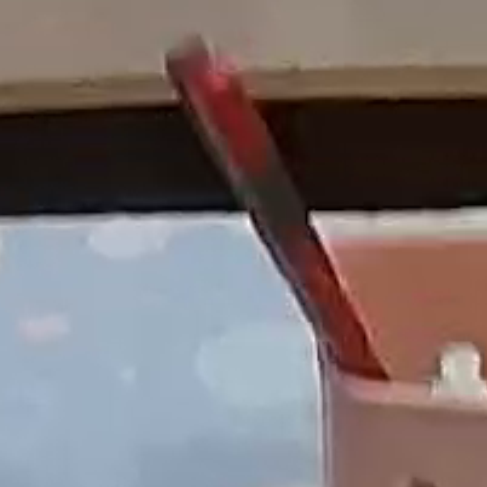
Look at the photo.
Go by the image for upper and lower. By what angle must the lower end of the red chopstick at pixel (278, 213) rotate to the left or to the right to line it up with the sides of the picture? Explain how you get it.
Ends: lower (372, 385); upper (186, 40)
Result: Turn it 28° to the left
